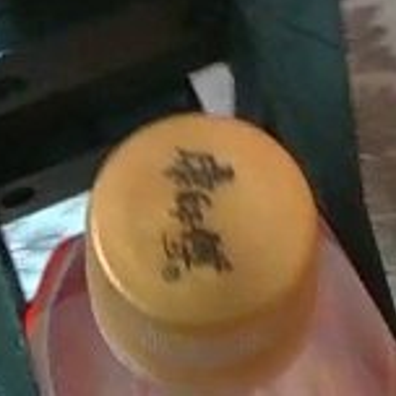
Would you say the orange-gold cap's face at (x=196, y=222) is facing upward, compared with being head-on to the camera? Yes
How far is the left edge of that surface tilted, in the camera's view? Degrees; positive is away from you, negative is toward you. 0
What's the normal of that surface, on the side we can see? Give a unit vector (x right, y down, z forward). x=0.00, y=-0.44, z=-0.90
